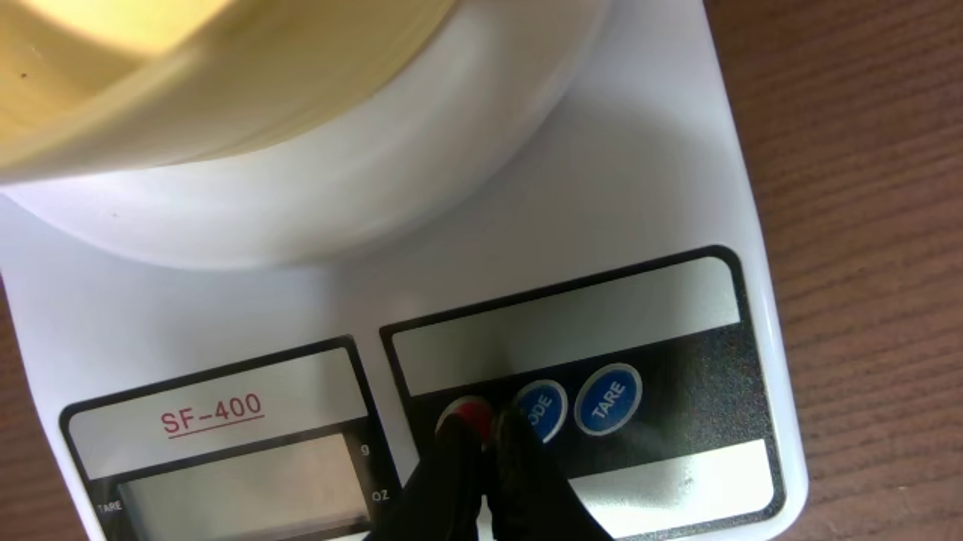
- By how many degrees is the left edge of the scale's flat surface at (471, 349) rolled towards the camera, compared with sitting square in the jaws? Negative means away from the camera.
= -4
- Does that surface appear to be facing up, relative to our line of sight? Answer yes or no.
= no
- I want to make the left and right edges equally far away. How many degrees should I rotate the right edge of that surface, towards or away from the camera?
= turn it away from the camera by 6°
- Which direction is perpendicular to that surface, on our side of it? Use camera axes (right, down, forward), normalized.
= [-0.08, 0.12, -0.99]
